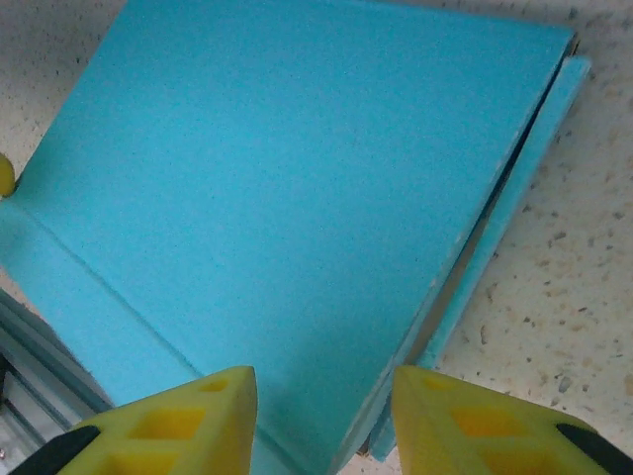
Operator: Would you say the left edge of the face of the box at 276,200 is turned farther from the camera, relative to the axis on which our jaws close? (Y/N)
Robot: Y
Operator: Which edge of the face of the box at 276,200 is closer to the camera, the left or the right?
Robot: The right edge.
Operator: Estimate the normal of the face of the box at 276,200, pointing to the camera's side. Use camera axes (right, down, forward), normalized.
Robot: (-0.40, -0.25, -0.88)
